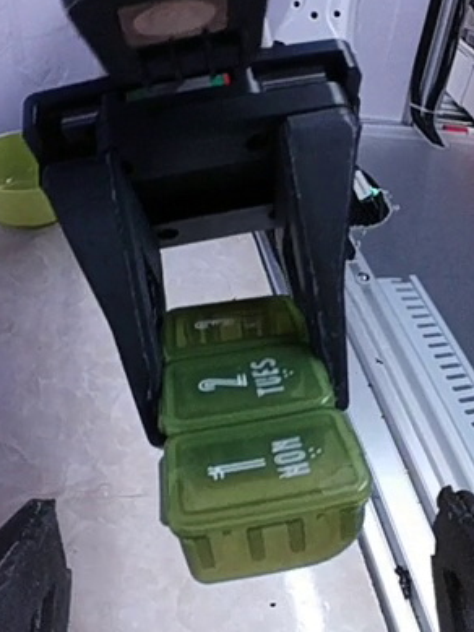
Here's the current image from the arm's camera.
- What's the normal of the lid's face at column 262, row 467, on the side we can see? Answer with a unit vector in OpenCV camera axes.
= x=-0.13, y=-0.85, z=-0.52
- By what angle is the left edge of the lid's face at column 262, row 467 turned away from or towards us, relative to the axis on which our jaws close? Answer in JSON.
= {"direction": "away", "degrees": 6}
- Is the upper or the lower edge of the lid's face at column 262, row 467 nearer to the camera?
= lower
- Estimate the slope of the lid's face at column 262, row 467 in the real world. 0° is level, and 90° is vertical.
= 18°
